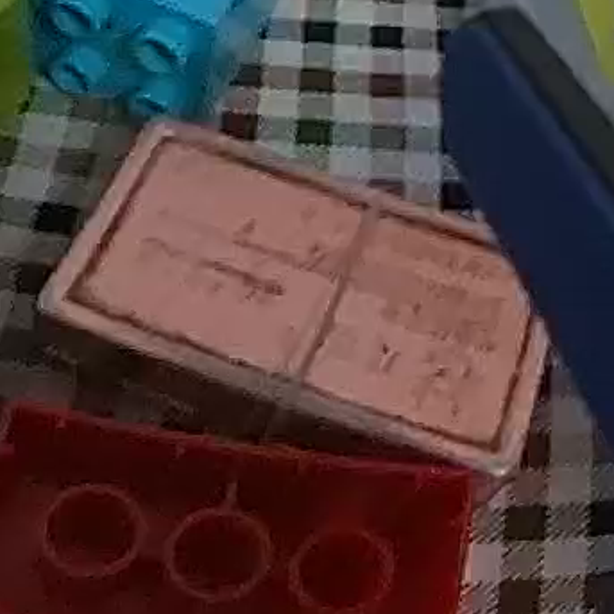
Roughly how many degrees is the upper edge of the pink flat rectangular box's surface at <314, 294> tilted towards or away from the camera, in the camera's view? Away from the camera by 28°
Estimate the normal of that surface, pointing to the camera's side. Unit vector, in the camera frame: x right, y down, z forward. x=0.18, y=-0.46, z=-0.87
